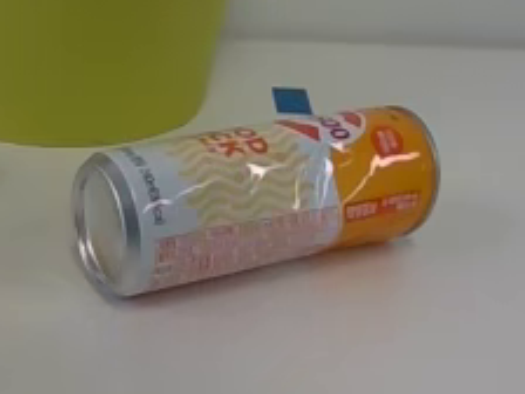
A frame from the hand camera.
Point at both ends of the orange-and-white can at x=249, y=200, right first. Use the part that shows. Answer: x=438, y=161 and x=76, y=237
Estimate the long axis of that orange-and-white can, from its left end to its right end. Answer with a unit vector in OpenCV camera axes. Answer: x=0.83, y=-0.16, z=0.53
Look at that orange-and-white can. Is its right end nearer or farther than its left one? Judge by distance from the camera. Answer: farther
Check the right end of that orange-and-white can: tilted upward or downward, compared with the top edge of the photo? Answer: upward
